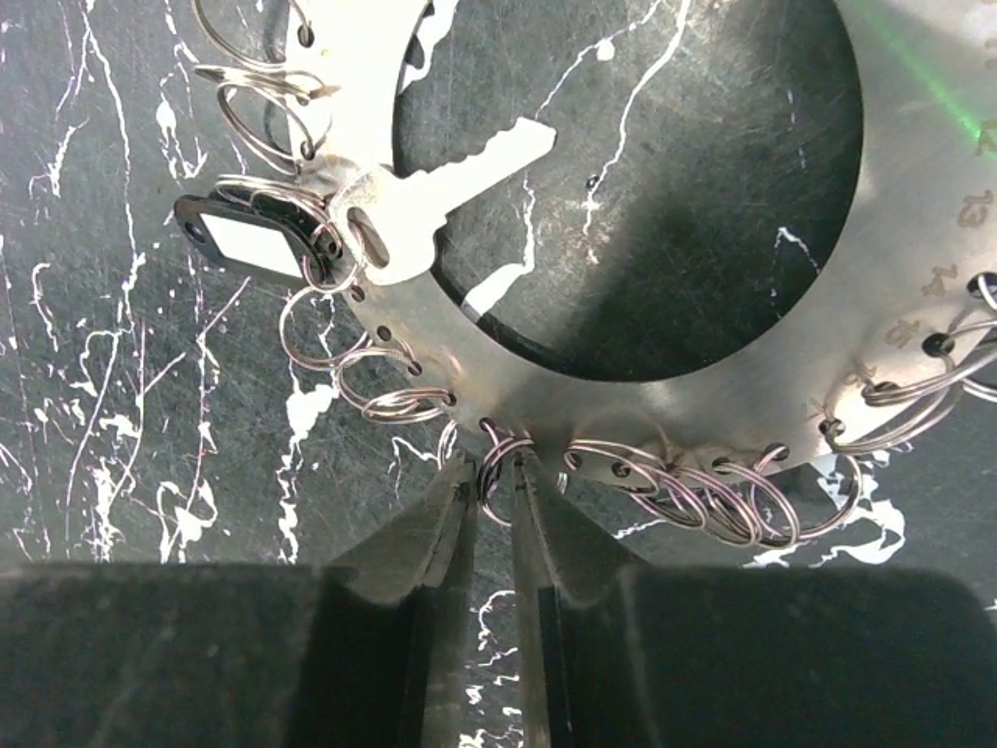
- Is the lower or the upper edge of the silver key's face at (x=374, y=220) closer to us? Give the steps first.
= Normal (right, down, forward): (-0.41, 0.40, -0.82)
Result: Upper
